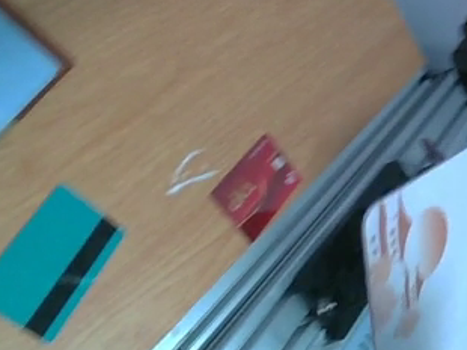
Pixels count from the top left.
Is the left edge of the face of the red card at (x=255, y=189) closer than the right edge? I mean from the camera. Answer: Yes
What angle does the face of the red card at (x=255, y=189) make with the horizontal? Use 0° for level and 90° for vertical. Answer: 1°
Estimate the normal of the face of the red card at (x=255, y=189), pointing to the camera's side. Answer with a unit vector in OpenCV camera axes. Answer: [0.59, -0.21, -0.78]
